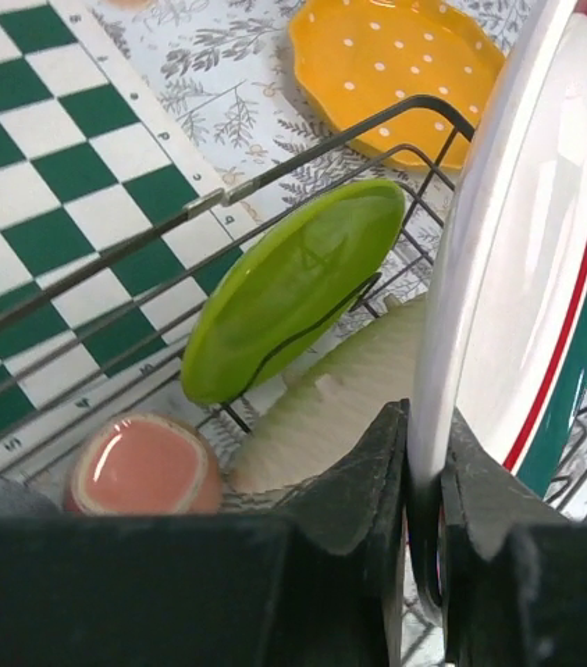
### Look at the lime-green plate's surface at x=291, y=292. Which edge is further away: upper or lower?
the lower edge

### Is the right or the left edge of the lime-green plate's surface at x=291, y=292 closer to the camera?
the left edge

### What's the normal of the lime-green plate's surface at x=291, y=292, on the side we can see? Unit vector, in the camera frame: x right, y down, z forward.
(0.69, 0.65, -0.33)

